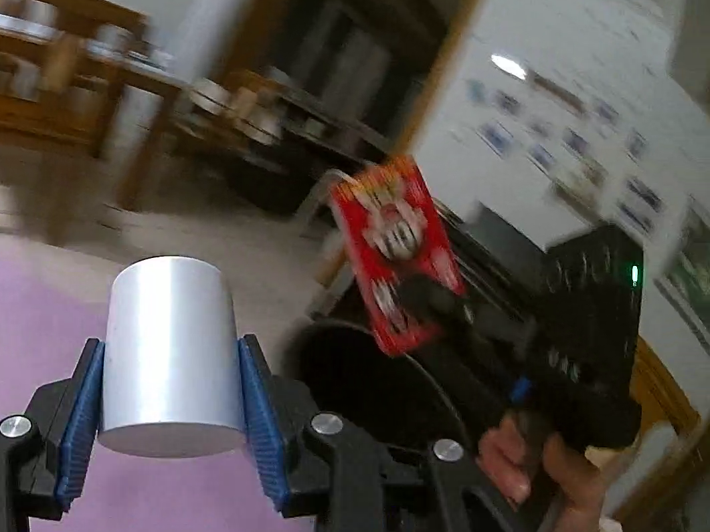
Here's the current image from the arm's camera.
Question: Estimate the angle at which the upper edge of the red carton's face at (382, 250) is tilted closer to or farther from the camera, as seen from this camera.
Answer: Farther by 4°

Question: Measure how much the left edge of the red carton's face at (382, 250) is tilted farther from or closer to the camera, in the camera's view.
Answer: Farther by 8°

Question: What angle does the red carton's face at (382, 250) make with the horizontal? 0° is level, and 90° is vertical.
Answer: 78°

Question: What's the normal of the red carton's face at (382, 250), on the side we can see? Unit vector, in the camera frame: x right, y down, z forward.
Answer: [-0.20, -0.04, -0.98]

